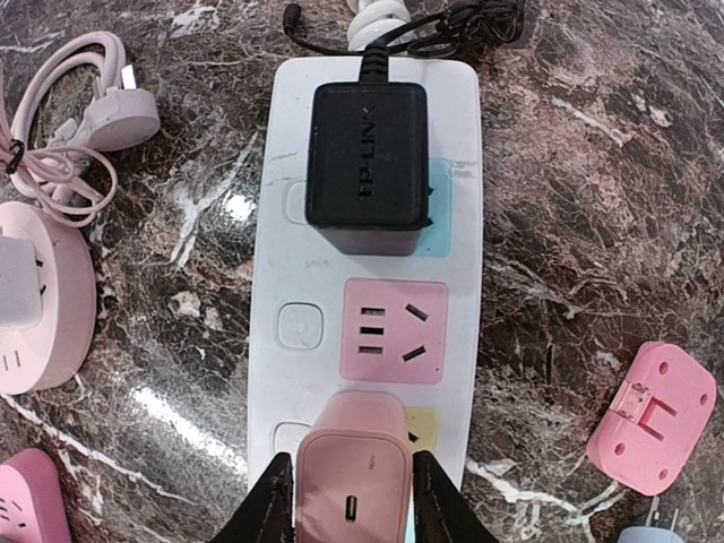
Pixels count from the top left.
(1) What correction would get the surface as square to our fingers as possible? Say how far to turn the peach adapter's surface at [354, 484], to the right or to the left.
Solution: turn it to the right by 4°
